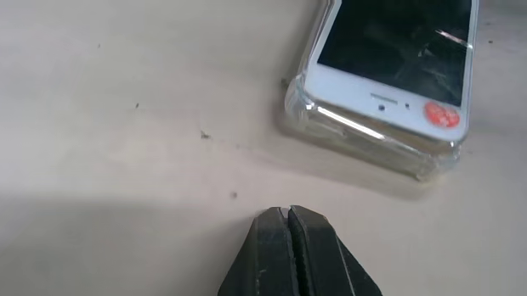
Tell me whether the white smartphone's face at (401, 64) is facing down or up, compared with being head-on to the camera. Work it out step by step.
Normal (right, down, forward): [0.10, -0.57, -0.82]
Result: Up
